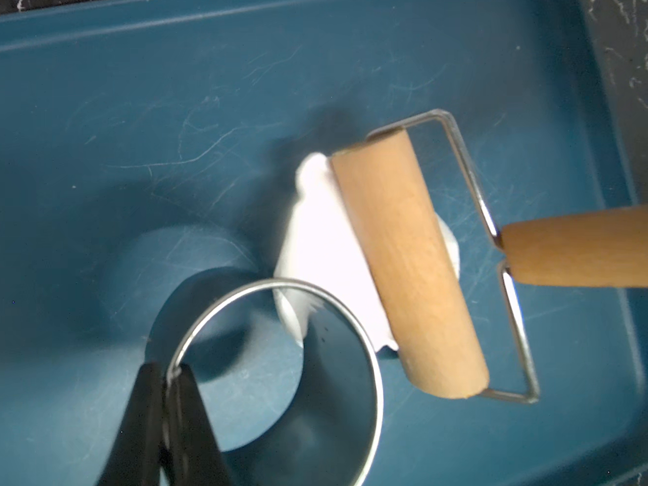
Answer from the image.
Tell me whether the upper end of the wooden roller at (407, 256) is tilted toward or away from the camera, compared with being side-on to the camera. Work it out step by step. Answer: Ends: upper (369, 140); lower (454, 398)
Axis, lower to upper (right, down, forward): x=-0.28, y=-0.92, z=-0.27
Result: toward
